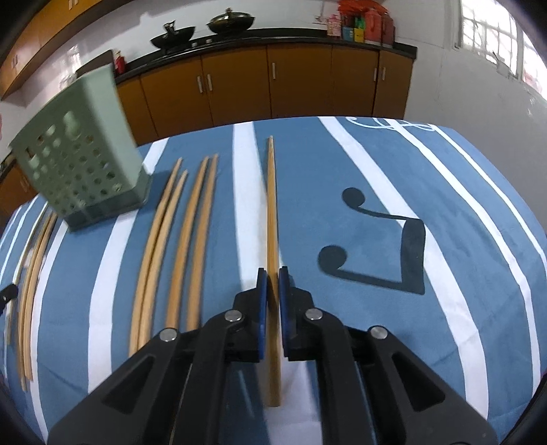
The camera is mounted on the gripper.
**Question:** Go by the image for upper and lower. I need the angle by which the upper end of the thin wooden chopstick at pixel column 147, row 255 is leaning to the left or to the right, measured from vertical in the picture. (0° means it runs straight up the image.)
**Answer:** 14° to the right.

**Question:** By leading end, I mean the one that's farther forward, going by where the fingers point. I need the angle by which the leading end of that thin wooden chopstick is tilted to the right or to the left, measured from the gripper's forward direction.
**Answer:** 8° to the left.

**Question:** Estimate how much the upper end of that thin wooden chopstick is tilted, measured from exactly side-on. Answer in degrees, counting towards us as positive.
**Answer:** -36

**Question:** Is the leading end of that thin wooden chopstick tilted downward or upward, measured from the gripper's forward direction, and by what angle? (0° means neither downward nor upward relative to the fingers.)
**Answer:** 35° upward.

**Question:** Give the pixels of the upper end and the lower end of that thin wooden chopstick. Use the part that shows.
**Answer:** column 180, row 158 and column 133, row 356

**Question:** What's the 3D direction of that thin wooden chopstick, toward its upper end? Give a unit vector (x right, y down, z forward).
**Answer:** (-0.11, -0.75, 0.65)

